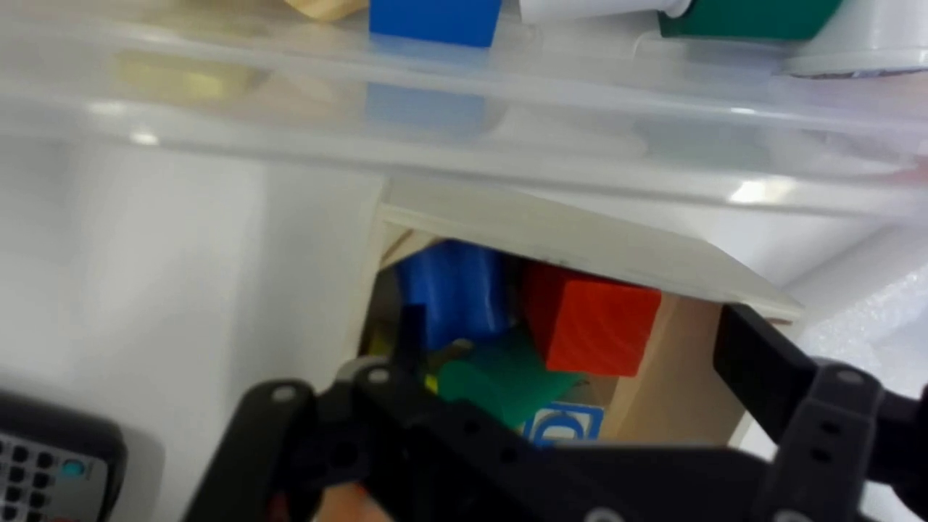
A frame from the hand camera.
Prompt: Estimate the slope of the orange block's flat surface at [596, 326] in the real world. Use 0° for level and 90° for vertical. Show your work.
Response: Normal (right, down, forward): (0.08, 0.35, -0.93)
Up: (0.07, 0.37, -0.93)
Result: 1 deg.

